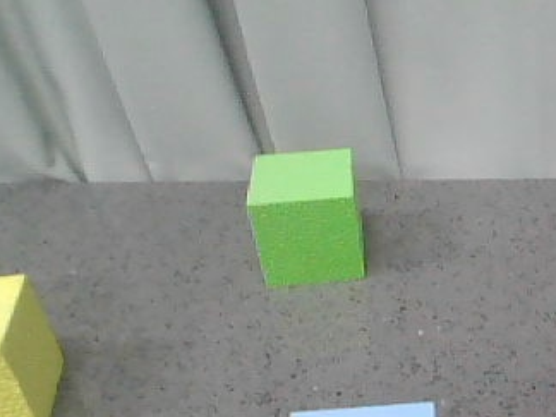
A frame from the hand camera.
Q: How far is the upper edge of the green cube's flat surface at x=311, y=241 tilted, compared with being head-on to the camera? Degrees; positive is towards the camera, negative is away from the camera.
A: 34
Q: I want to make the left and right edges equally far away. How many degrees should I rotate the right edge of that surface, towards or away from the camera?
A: turn it 1 degree away from the camera
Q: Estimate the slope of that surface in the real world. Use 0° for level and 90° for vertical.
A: 88 degrees
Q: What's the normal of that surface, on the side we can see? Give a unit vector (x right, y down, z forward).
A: (-0.05, 0.53, -0.85)
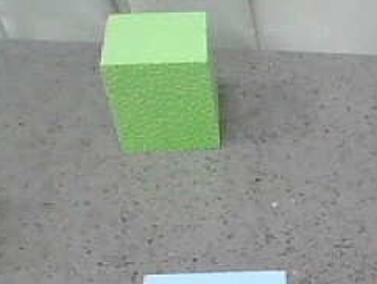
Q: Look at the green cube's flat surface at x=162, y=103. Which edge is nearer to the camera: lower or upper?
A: upper
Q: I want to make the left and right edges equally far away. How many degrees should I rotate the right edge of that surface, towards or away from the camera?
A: turn it 3 degrees away from the camera
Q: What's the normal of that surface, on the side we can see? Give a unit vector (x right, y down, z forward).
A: (-0.02, 0.58, -0.81)
